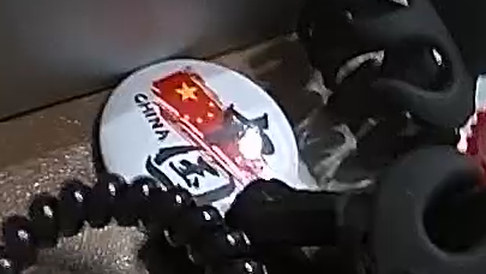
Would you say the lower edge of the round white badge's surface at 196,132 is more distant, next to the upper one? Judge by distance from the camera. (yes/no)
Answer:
no
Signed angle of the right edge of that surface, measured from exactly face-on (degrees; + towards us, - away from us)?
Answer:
-15
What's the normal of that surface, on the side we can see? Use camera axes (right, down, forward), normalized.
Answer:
x=0.27, y=-0.56, z=-0.78
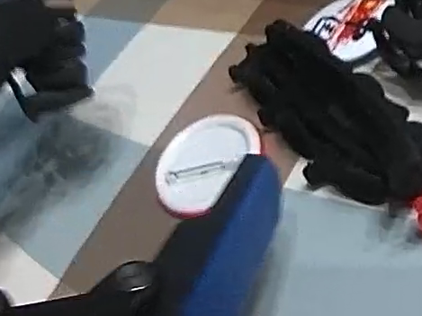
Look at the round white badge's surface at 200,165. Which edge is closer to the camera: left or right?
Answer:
right
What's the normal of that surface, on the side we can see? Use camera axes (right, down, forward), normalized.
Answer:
x=-0.47, y=-0.59, z=-0.66
